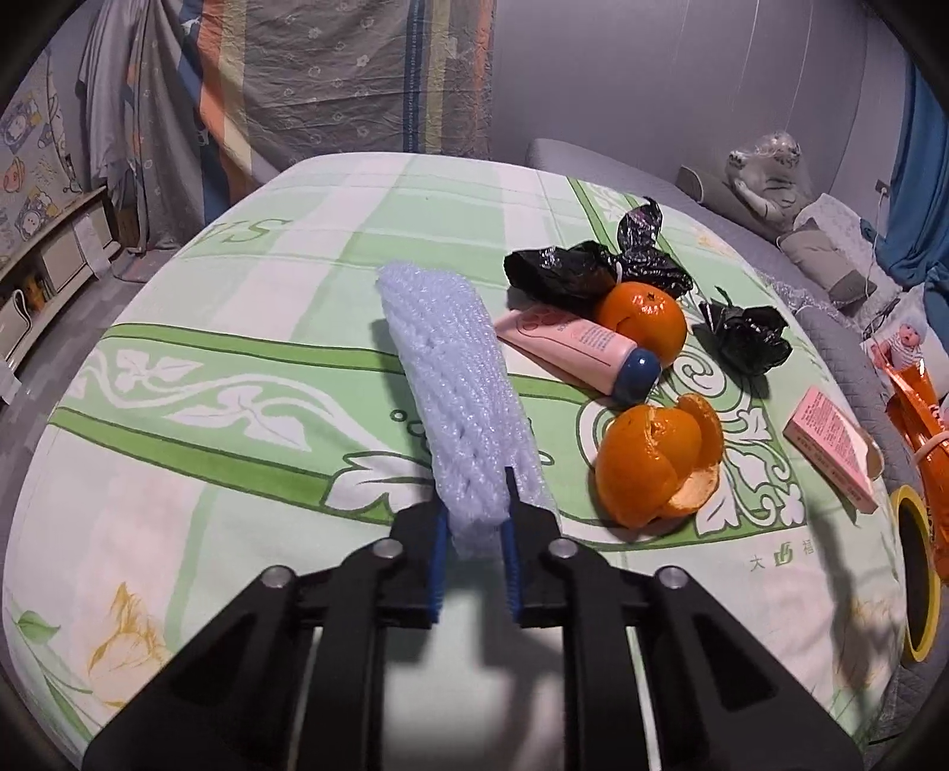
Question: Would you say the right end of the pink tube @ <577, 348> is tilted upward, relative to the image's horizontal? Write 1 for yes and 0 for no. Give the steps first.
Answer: Ends: right <653, 387>; left <499, 311>
Result: 0

